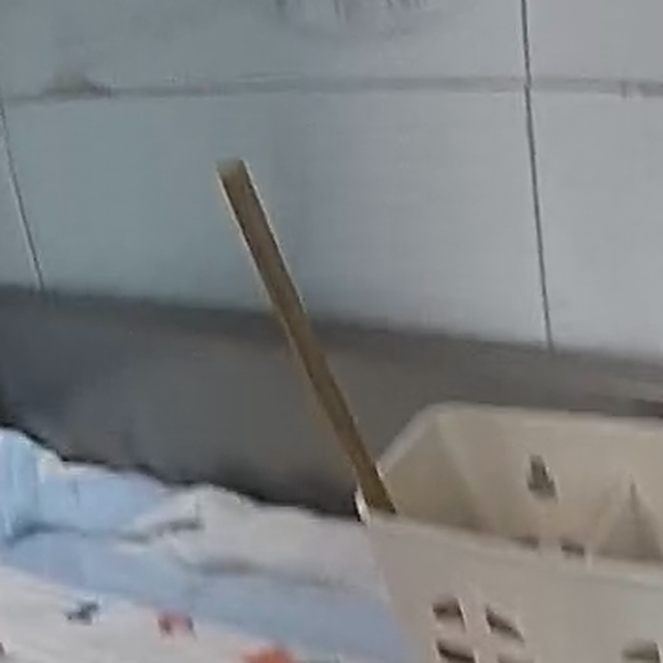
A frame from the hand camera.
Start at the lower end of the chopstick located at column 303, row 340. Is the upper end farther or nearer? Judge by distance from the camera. nearer
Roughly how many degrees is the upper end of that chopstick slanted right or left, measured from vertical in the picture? 24° left
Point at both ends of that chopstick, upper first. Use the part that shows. column 226, row 160 and column 388, row 517
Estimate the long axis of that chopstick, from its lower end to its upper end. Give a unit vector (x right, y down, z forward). x=-0.38, y=-0.83, z=-0.39
